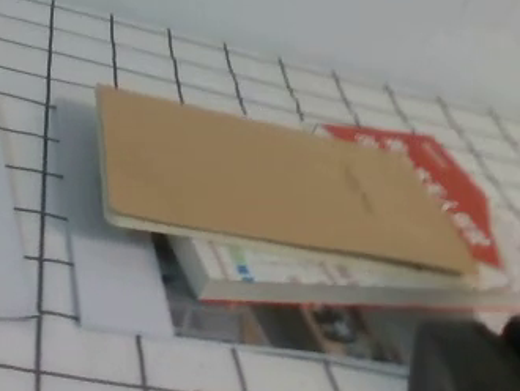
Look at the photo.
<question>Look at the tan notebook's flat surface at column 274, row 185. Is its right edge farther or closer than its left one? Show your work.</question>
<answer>Normal (right, down, forward): (0.34, -0.79, -0.50)
Result: farther</answer>
